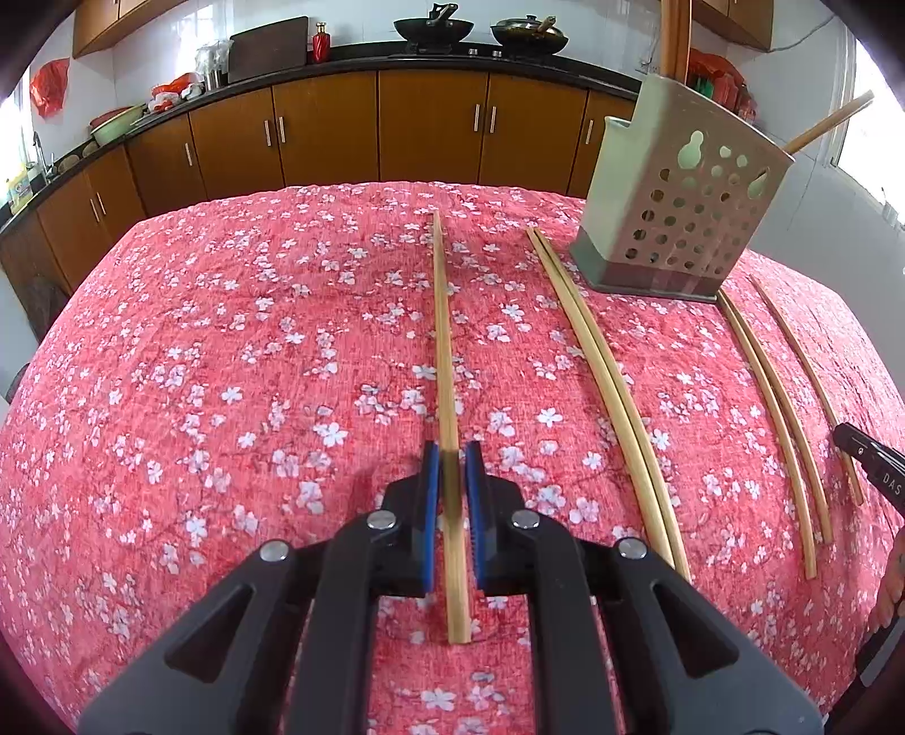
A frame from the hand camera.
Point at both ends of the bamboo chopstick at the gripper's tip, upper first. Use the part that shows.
[437, 210] and [460, 643]

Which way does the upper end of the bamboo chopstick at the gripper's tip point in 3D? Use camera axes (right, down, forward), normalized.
(-0.05, -0.78, 0.62)

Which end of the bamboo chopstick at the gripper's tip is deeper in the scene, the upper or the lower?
upper

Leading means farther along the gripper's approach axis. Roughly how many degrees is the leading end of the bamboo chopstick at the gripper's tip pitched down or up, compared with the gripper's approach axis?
up by 37 degrees

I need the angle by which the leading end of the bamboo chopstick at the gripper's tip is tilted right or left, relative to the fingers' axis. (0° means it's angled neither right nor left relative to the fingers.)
left by 3 degrees

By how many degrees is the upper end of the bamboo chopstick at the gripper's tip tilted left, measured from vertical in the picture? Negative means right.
3

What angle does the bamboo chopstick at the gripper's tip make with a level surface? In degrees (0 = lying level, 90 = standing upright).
0 degrees

